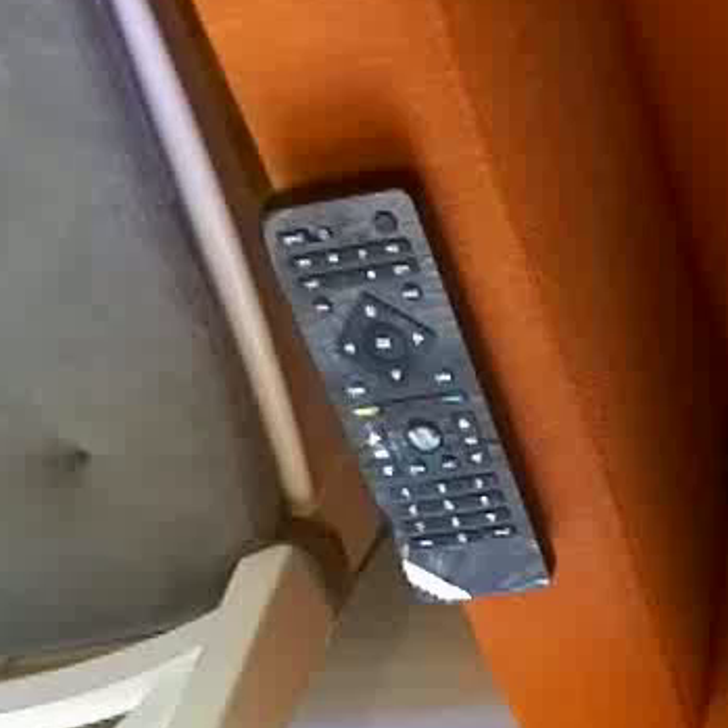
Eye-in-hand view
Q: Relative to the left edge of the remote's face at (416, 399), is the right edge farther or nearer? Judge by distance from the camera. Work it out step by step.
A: Normal (right, down, forward): (-0.30, 0.50, -0.82)
Result: Nearer
